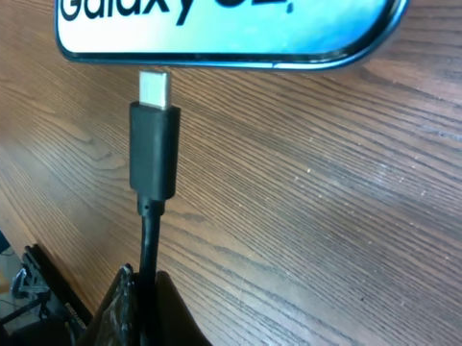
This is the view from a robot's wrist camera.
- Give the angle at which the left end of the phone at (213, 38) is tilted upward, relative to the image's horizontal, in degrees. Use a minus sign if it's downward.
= 1
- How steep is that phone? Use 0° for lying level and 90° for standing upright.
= 6°.
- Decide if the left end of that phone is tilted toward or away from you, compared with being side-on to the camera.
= Away.
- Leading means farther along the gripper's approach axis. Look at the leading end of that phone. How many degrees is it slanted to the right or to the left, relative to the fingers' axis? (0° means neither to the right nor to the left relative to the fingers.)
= 53° left.
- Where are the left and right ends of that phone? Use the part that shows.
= (56, 36) and (397, 42)
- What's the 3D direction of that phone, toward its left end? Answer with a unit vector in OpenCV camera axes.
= [-0.91, -0.25, 0.33]
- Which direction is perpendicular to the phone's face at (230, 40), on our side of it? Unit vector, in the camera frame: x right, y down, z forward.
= [-0.38, 0.18, -0.91]
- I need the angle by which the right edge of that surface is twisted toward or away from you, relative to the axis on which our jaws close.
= 36° toward.
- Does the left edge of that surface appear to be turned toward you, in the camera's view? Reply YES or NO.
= NO
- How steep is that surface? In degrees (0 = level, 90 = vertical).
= 10°.
